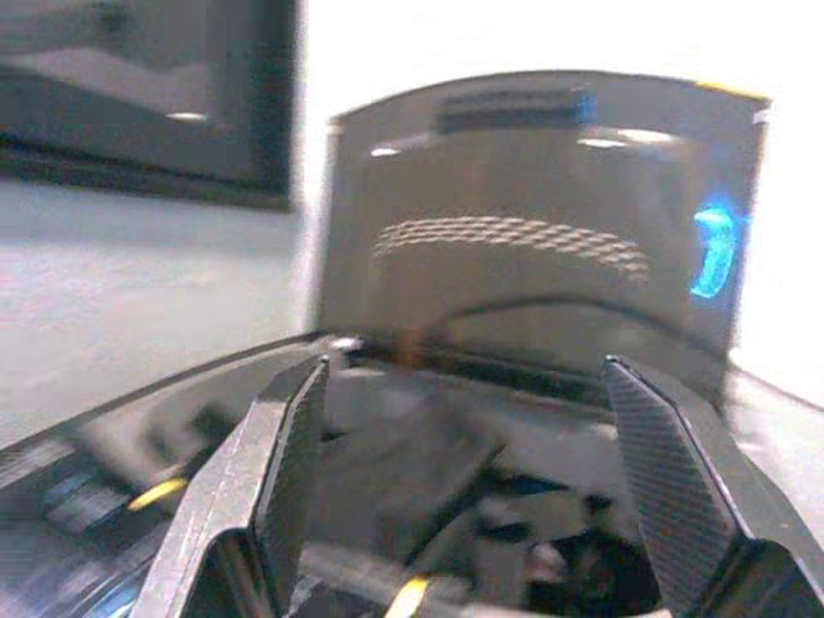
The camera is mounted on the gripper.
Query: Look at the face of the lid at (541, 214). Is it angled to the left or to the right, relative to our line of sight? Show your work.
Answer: Normal (right, down, forward): (-0.46, 0.06, -0.89)
Result: to the left
